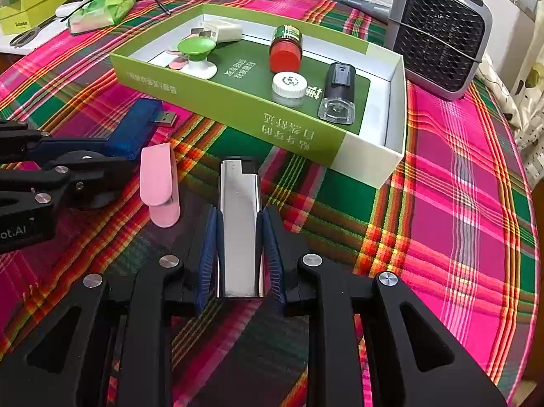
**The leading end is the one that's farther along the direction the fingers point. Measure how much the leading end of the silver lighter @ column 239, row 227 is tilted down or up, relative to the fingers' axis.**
up by 37°

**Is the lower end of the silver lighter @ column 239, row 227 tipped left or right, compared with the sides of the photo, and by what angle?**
right by 1°

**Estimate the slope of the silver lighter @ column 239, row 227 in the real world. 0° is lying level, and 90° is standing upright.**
2°

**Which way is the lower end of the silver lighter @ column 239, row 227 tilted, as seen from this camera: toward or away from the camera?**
toward

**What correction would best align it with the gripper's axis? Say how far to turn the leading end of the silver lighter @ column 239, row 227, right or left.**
turn it right by 1°

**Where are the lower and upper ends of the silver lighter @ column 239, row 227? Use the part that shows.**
column 241, row 298 and column 238, row 156

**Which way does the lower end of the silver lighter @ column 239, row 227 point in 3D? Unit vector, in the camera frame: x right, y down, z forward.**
x=0.09, y=0.90, z=-0.43

